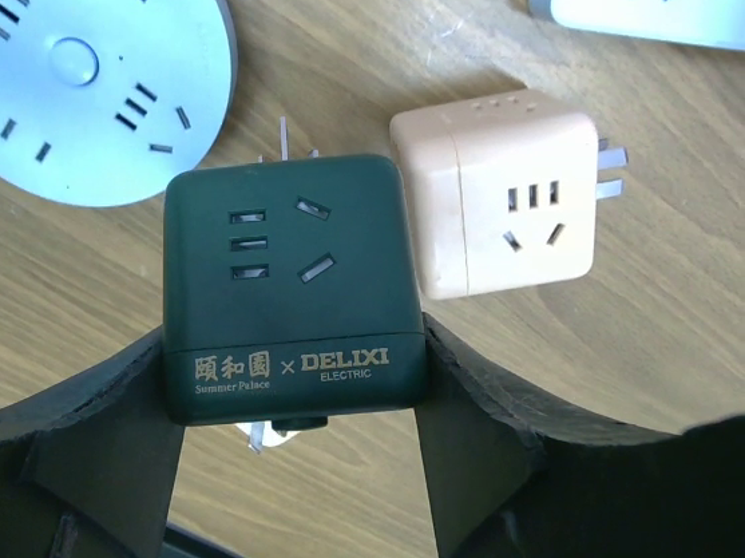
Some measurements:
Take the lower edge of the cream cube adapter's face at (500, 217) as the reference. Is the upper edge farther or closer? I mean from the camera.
Closer.
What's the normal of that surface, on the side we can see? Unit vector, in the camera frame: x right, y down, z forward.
[0.07, 0.49, -0.87]
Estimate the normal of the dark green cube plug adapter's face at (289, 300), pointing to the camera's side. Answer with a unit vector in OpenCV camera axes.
[0.09, -0.19, -0.98]
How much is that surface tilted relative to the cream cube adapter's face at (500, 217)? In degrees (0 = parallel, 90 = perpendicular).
40 degrees.
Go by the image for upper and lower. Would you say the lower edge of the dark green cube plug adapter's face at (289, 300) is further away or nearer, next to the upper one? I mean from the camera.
Nearer.
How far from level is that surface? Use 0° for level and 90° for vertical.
41 degrees.
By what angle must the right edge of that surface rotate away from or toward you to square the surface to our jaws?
0 degrees.
